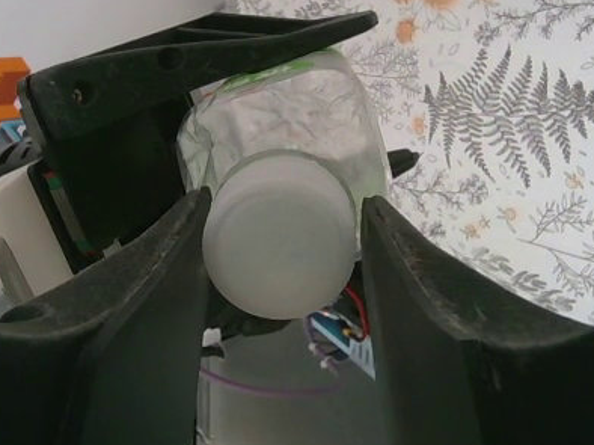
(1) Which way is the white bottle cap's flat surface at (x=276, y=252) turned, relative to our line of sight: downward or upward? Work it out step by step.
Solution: Normal (right, down, forward): x=0.07, y=0.37, z=-0.93
Result: downward
